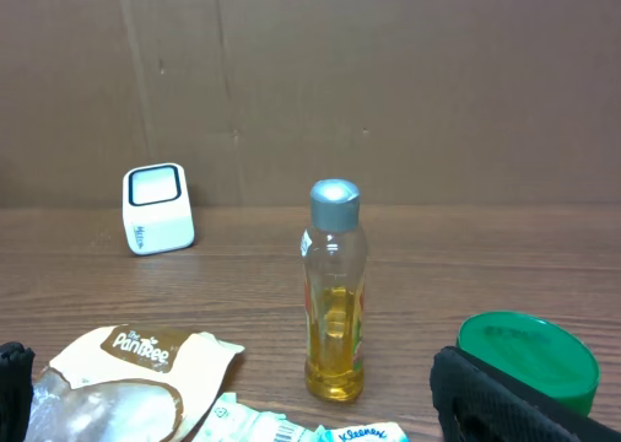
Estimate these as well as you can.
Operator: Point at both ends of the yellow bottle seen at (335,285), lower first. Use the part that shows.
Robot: (335,400) and (335,179)
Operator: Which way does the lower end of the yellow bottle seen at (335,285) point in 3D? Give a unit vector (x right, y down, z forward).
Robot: (0.02, 0.94, 0.33)
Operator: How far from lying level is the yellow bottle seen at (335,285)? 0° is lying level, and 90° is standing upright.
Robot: 83 deg
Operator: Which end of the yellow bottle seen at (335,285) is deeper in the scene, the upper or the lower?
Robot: Lower
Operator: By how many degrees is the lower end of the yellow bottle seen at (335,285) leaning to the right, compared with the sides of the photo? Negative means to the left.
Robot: 0
